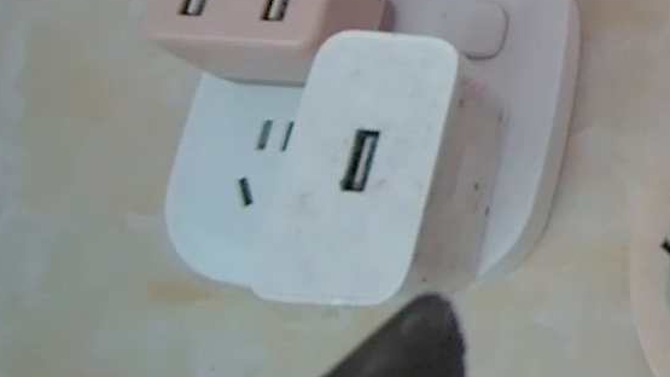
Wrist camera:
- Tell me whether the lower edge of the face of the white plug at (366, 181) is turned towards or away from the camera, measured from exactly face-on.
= towards
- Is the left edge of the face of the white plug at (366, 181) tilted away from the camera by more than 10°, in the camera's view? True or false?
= true
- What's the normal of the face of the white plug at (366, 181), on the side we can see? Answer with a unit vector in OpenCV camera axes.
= (-0.42, -0.17, -0.89)
